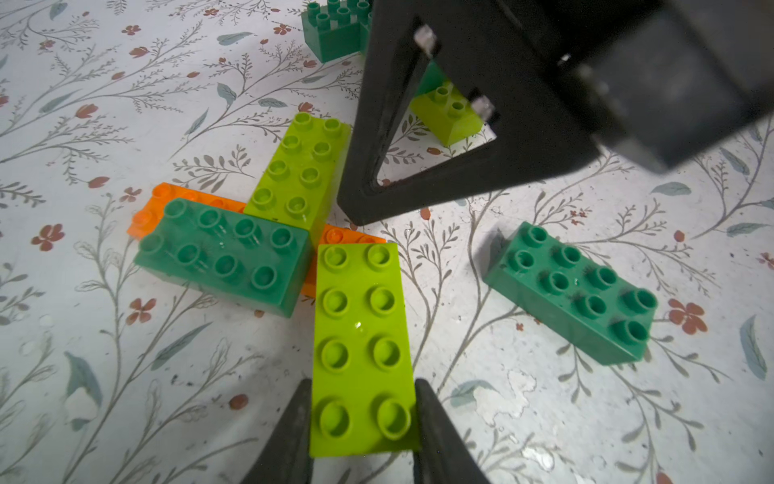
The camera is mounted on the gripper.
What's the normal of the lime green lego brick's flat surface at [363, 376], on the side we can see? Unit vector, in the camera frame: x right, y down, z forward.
[0.06, -0.46, -0.88]

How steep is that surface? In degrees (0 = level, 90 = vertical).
0 degrees

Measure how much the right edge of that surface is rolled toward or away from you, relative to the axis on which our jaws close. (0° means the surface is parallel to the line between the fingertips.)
0 degrees

